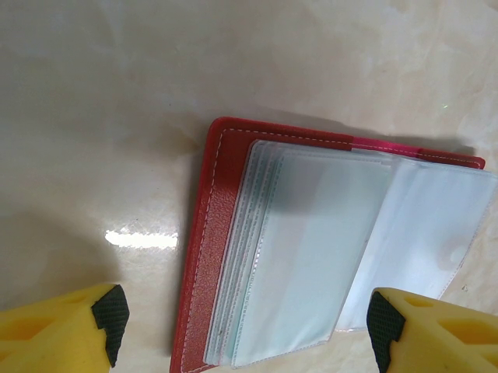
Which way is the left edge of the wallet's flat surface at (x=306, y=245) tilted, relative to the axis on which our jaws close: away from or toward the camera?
toward
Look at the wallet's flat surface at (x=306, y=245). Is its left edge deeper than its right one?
no
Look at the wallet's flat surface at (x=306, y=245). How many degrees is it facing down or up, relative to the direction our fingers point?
up by 4°
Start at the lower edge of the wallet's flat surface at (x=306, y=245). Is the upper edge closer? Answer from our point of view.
yes
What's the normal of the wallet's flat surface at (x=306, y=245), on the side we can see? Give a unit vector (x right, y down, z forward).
[0.38, 0.34, -0.86]
